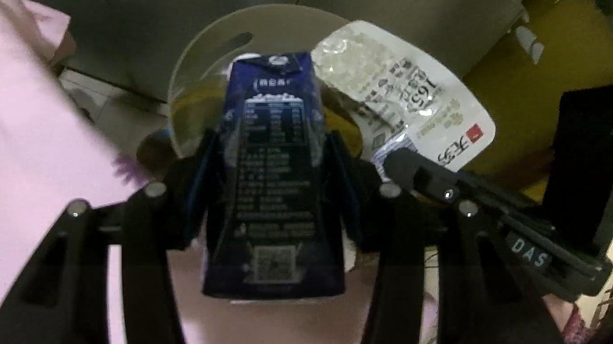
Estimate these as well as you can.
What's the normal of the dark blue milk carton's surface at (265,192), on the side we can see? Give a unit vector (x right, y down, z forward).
x=0.07, y=-0.41, z=-0.91

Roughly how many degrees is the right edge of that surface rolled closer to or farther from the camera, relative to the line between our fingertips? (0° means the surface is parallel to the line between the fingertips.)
3 deg closer to the camera

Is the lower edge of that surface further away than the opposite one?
No

